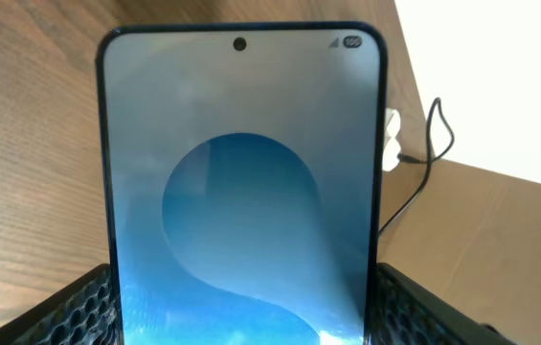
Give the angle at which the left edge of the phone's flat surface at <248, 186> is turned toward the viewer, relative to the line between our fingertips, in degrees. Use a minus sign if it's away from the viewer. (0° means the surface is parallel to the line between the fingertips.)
-1
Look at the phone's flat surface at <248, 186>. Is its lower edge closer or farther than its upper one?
Farther.
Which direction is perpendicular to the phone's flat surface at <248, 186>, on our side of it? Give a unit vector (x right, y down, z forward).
x=0.09, y=0.19, z=-0.98
